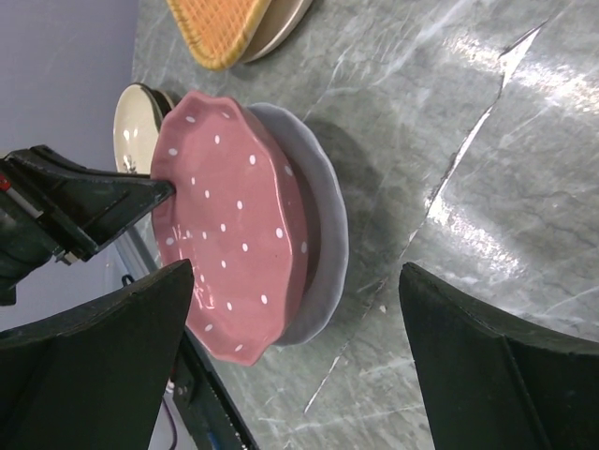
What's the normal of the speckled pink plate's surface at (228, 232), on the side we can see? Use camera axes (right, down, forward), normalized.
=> [-0.75, 0.16, -0.64]
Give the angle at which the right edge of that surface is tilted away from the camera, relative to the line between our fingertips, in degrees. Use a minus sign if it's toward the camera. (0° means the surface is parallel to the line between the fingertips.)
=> -47
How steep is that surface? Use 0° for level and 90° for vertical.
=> 2°
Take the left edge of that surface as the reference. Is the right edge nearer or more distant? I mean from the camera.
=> nearer
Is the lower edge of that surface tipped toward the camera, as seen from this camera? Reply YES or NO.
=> NO
